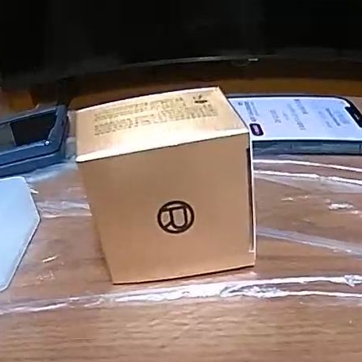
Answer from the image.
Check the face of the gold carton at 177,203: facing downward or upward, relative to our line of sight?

down

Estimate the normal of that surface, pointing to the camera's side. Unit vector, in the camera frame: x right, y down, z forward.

[0.12, 0.44, -0.89]

